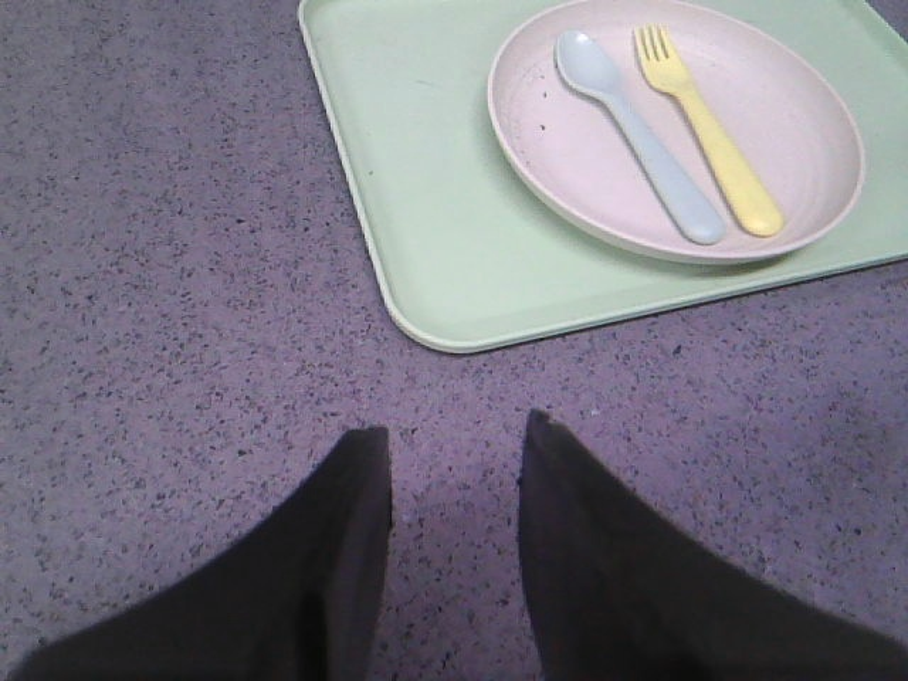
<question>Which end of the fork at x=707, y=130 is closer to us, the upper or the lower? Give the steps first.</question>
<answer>Ends: upper x=640, y=26; lower x=774, y=234
Axis, lower to upper (right, down, forward): [-0.22, -0.83, 0.52]
Result: The lower end.</answer>
